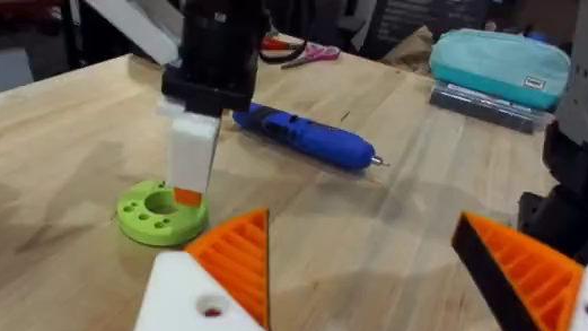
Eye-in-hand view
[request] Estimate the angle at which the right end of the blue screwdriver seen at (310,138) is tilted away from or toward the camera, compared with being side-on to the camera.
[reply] toward the camera by 19 deg
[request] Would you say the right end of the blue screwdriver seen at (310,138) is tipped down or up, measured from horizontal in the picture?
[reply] down
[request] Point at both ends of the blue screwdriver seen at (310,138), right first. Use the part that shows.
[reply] (387,165) and (234,111)
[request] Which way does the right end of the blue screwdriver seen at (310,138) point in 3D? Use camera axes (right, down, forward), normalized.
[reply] x=0.88, y=0.35, z=-0.33
